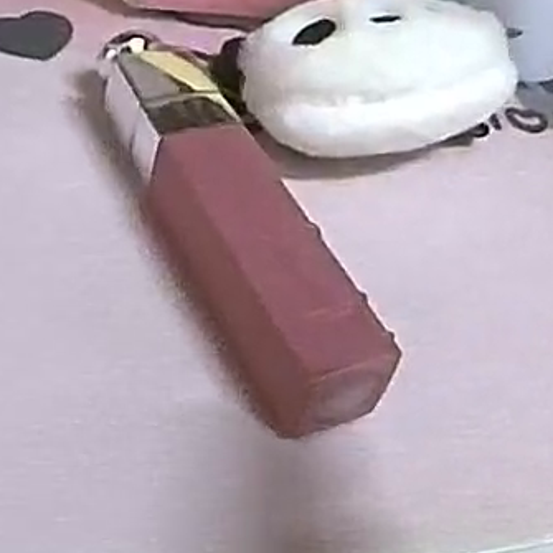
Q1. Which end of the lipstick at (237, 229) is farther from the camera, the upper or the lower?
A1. Upper

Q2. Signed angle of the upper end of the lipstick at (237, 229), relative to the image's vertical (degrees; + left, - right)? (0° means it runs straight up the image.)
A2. 28

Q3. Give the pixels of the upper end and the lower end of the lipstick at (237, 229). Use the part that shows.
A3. (133, 29) and (343, 427)

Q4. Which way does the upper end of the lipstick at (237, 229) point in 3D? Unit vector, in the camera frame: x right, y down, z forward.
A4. (-0.40, -0.75, 0.52)

